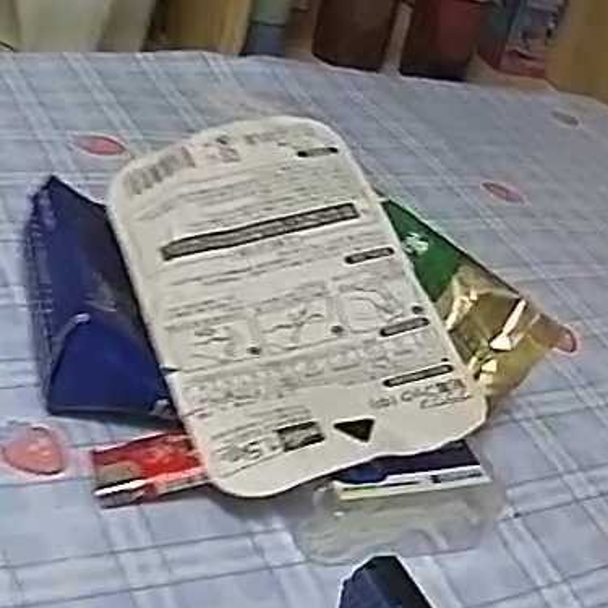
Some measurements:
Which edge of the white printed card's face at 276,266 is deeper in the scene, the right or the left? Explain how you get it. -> Normal (right, down, forward): (0.16, -0.55, -0.82)
Result: Right.
